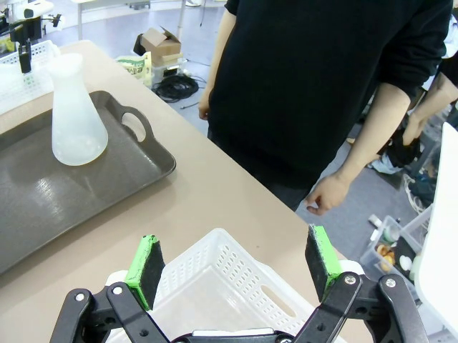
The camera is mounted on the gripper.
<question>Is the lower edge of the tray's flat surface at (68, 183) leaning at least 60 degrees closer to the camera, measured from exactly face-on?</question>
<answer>No</answer>
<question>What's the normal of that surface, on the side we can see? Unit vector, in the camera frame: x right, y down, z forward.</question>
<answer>(0.19, -0.65, -0.74)</answer>
